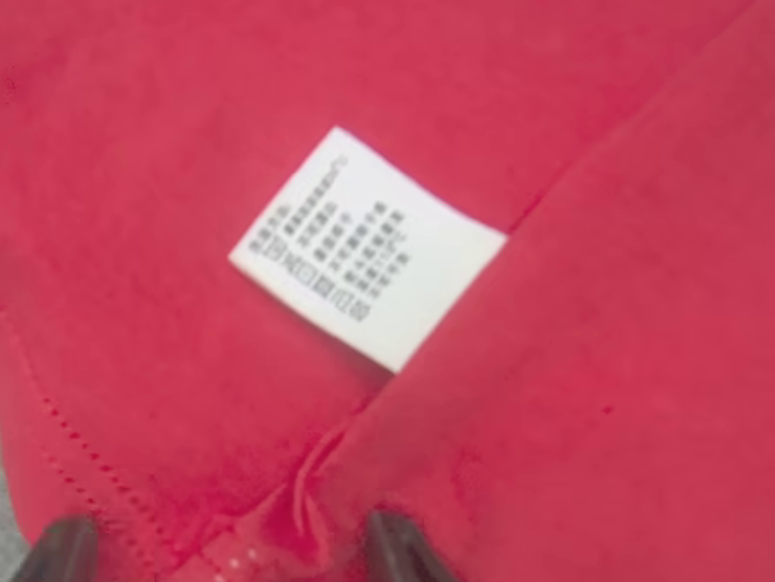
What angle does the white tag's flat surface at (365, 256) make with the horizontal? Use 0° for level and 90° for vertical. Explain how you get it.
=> Normal (right, down, forward): [0.07, -0.32, -0.94]
Up: [0.05, -0.35, -0.94]
Result: 2 degrees
